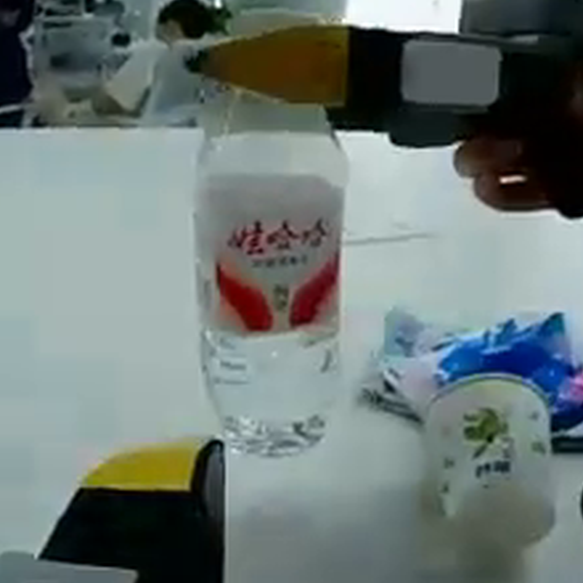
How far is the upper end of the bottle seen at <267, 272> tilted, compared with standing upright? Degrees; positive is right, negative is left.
-3
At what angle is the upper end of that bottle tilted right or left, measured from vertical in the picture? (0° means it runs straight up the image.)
1 deg right.
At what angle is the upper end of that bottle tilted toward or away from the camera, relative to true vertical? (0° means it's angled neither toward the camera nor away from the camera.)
4 deg away from the camera.
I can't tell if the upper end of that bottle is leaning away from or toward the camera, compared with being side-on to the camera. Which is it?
Toward the camera.
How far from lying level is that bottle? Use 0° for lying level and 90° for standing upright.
85 deg.
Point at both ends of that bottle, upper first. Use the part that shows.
<276, 90> and <271, 454>
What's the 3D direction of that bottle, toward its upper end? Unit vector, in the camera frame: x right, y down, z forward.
x=0.03, y=-0.92, z=-0.40
